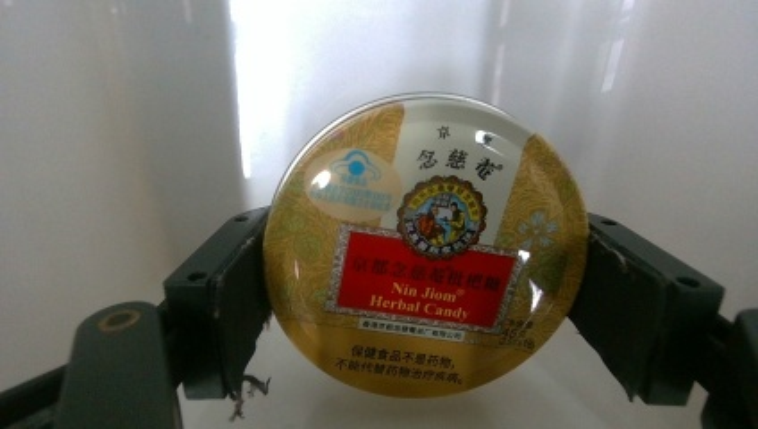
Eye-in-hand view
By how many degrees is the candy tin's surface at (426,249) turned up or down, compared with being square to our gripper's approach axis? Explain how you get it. Normal (right, down, forward): x=0.02, y=0.29, z=-0.96
Fingers: x=-0.01, y=-0.31, z=0.95
Result: up by 1 degree
